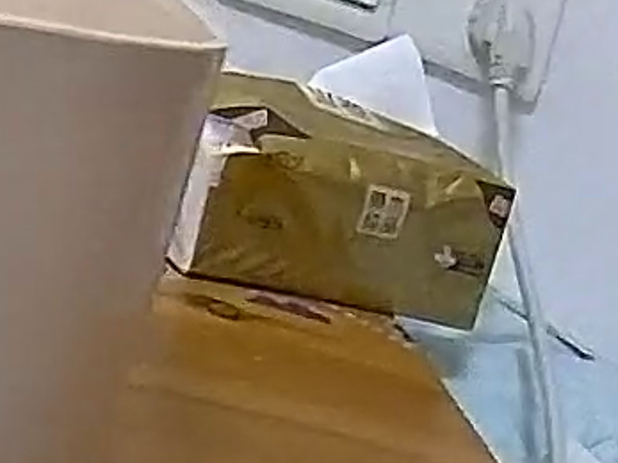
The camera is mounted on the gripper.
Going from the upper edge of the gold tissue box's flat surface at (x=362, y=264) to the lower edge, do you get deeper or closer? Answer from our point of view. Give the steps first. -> Normal (right, down, forward): x=0.45, y=0.42, z=-0.78
Result: Deeper
